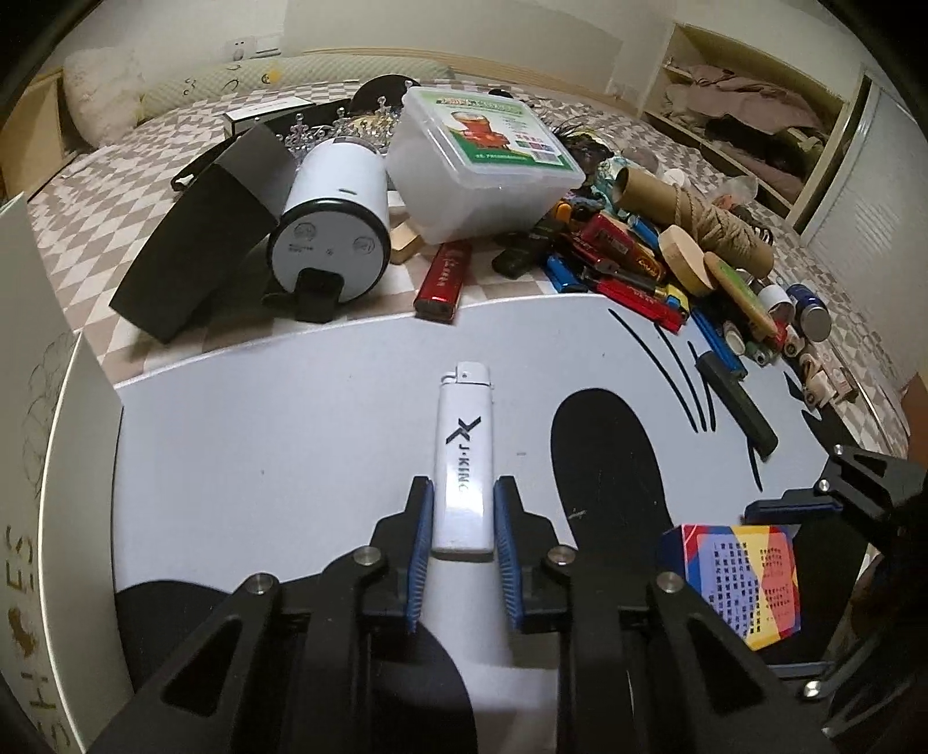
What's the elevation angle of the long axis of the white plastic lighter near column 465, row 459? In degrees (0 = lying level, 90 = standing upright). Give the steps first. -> Ends: upper column 464, row 362; lower column 466, row 555
Axis, lower to upper (right, down, forward): (-0.01, -0.76, 0.65)
Up: (0.17, -0.62, -0.77)
Result: 1°
